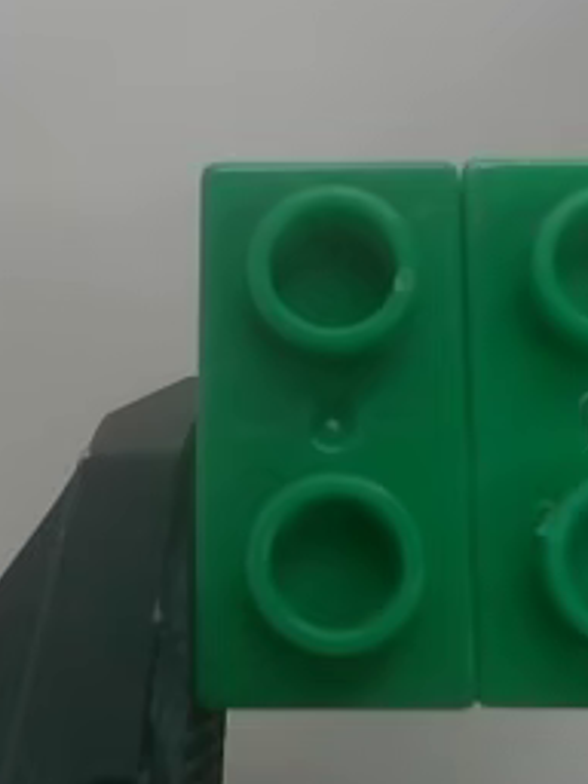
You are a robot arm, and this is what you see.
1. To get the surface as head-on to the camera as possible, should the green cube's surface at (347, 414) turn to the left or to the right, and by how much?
turn it to the right by 1 deg
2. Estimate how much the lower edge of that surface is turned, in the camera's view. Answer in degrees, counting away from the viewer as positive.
-7
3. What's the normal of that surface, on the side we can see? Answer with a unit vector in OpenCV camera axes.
x=-0.05, y=-0.14, z=-0.99
